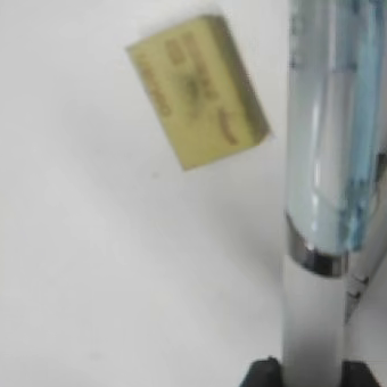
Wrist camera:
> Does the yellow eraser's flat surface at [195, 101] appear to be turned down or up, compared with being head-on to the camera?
down
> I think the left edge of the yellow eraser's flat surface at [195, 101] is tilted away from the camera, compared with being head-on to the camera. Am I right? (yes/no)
yes
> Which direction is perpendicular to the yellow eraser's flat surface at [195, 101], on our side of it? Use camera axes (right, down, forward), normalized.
(-0.28, 0.34, -0.90)
